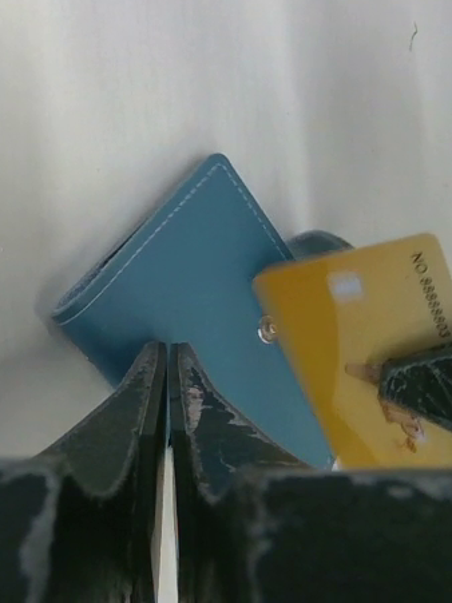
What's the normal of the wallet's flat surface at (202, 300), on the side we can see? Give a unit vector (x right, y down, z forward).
x=0.64, y=-0.05, z=-0.77

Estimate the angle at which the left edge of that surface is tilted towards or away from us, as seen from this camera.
38° towards us

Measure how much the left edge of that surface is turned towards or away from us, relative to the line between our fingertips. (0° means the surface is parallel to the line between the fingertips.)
35° towards us

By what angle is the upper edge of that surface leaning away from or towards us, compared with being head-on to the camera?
4° away from us

